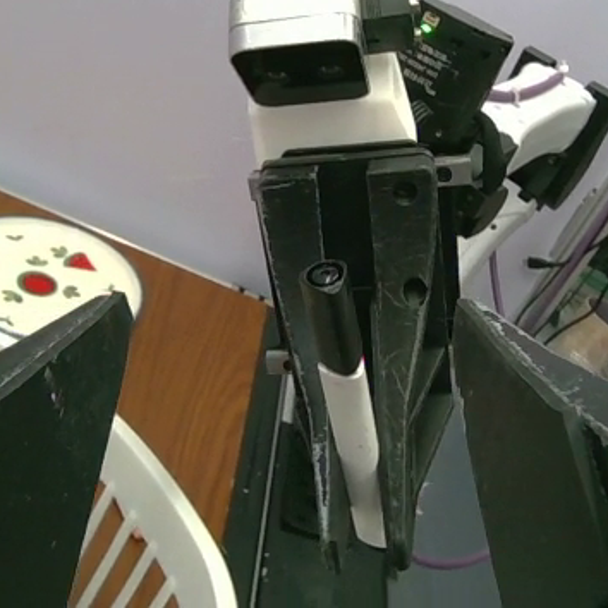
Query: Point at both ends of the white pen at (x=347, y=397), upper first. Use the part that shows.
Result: (x=322, y=262) and (x=374, y=548)
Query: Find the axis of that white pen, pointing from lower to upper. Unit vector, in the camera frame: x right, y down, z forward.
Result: x=-0.16, y=-0.75, z=-0.64
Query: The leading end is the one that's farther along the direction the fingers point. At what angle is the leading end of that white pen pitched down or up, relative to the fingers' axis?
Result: Up by 74°
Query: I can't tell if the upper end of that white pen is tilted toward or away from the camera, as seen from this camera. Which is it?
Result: Toward the camera
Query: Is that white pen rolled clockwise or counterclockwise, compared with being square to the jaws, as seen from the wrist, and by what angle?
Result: Counterclockwise by 9°
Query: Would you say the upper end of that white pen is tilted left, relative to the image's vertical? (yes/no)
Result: Yes
